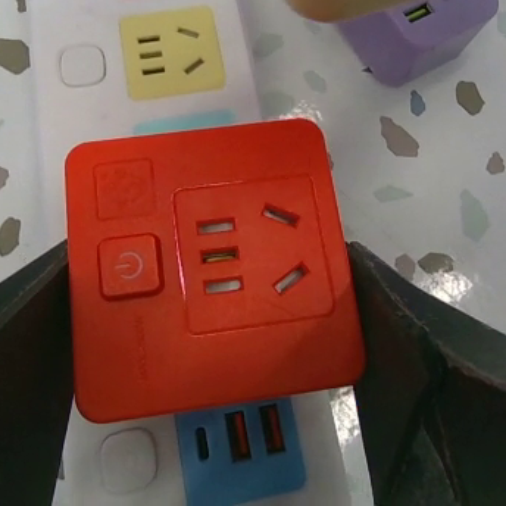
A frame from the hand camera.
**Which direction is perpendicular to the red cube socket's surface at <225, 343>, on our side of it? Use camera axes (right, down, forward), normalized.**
(0.07, -0.11, -0.99)

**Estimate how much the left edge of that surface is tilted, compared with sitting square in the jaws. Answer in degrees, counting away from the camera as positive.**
-2

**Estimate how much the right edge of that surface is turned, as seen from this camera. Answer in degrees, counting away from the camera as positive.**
1

